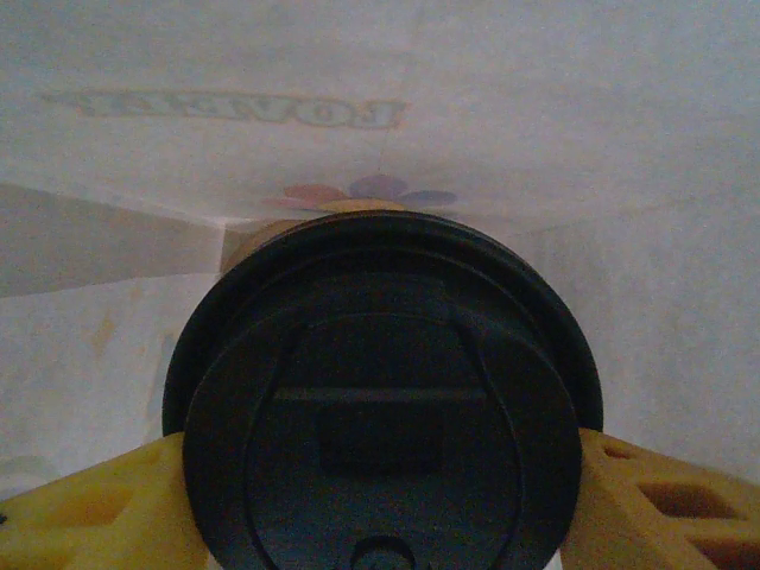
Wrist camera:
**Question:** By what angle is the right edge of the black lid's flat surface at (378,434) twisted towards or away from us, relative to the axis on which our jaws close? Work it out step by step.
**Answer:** Normal (right, down, forward): [0.05, 0.18, -0.98]
Line between the fingertips: [1.00, -0.01, 0.00]
Result: Away from us by 3 degrees

